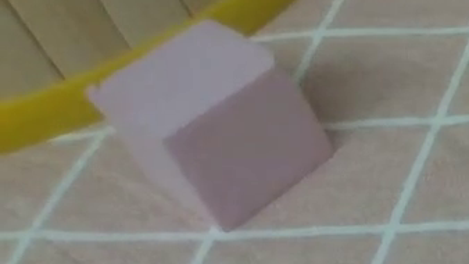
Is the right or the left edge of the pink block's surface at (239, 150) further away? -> The right edge
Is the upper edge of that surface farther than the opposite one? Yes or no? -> No
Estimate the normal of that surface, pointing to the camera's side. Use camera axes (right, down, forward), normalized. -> (0.51, 0.39, -0.77)
